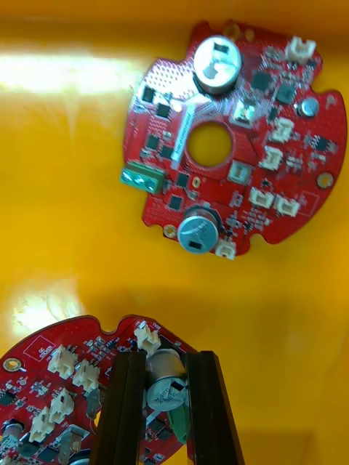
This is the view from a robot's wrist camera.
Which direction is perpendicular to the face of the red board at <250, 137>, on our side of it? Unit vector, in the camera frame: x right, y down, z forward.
[-0.14, 0.29, -0.95]
